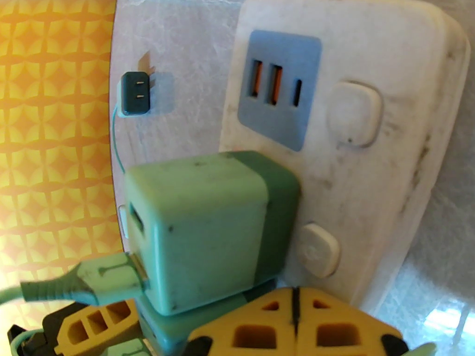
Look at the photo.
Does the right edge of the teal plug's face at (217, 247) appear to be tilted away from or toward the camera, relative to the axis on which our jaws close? away
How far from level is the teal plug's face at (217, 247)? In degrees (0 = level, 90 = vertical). 86°
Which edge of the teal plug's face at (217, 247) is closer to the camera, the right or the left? left
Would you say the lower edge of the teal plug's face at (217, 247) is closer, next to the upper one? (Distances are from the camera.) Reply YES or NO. NO
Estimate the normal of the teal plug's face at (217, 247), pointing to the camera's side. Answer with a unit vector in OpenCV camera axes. [0.48, 0.42, -0.77]
